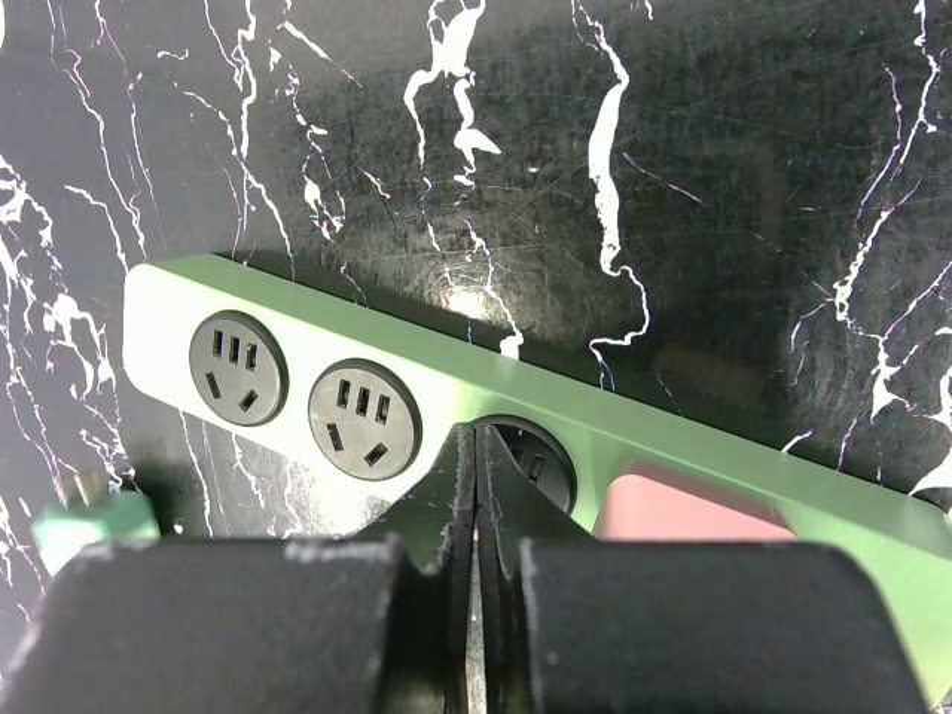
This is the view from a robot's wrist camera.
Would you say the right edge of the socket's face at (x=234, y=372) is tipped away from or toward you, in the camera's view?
Toward me.

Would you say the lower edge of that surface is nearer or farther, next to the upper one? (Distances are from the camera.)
Farther.

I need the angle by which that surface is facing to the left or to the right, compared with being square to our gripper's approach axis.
24° to the left.

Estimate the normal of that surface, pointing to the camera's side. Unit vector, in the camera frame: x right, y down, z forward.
(-0.35, 0.24, -0.90)

